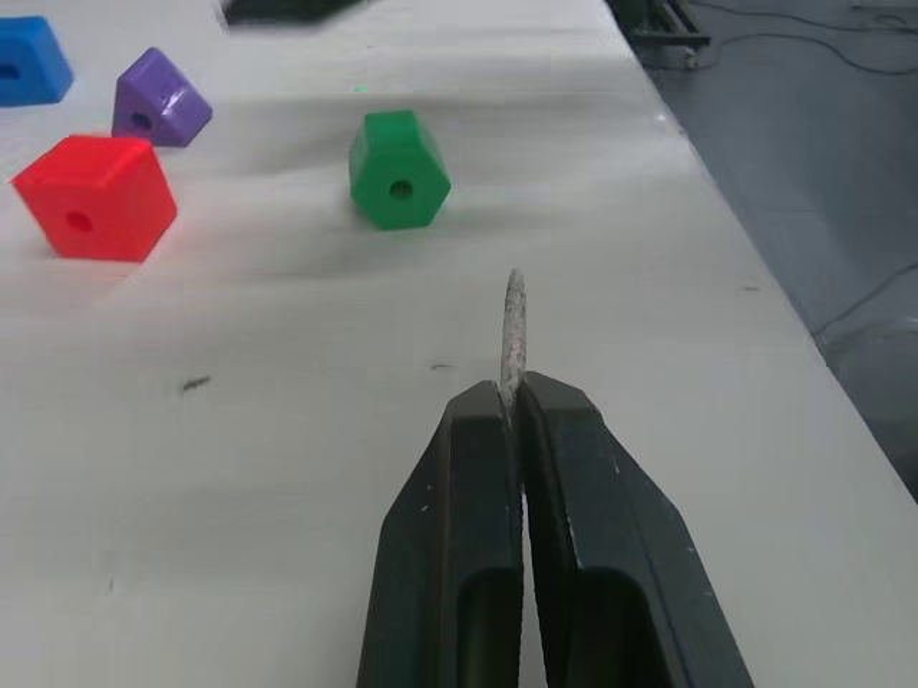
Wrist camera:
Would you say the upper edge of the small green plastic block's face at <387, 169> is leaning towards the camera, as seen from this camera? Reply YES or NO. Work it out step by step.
Normal (right, down, forward): (0.11, 0.67, -0.73)
Result: YES
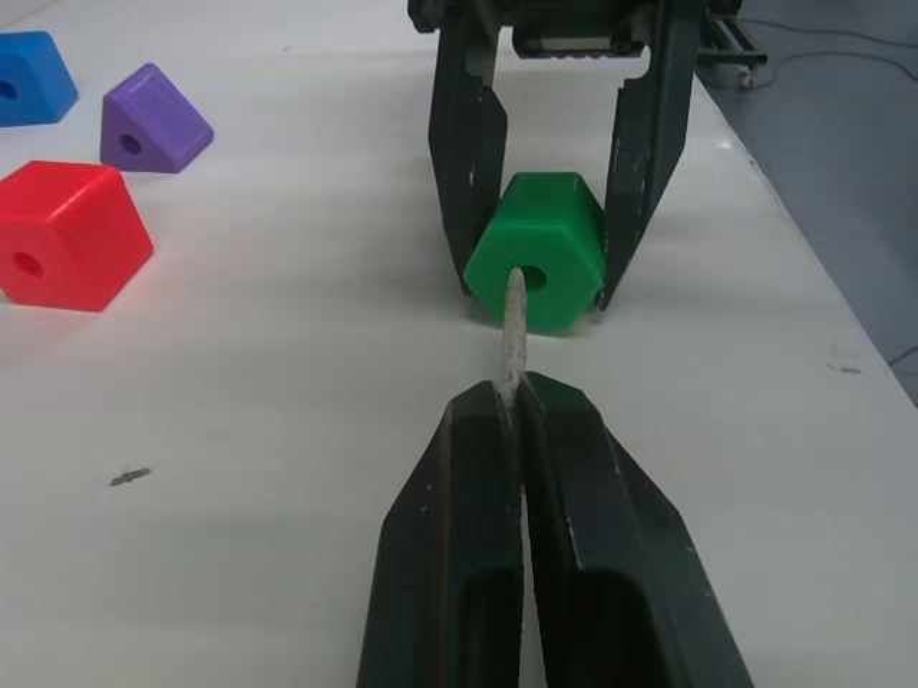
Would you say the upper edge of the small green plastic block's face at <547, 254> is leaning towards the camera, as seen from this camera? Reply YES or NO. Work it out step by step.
Normal (right, down, forward): (-0.28, 0.62, -0.74)
Result: YES
